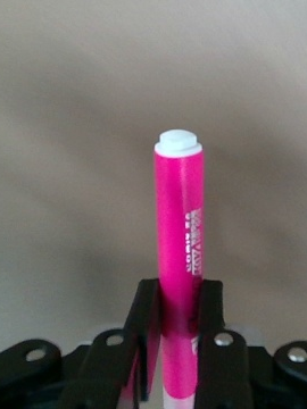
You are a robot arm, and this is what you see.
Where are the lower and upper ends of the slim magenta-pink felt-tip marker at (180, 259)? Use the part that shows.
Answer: (178, 408) and (181, 130)
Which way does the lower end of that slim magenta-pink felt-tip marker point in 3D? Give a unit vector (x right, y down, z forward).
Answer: x=0.01, y=0.92, z=0.40
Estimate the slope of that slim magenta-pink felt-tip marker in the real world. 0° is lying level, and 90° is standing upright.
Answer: 0°
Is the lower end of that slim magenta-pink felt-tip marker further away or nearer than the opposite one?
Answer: further away
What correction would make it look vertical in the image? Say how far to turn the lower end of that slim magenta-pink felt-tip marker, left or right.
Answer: turn it 1° right
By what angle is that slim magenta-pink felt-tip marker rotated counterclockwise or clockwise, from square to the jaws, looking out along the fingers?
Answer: 3° clockwise
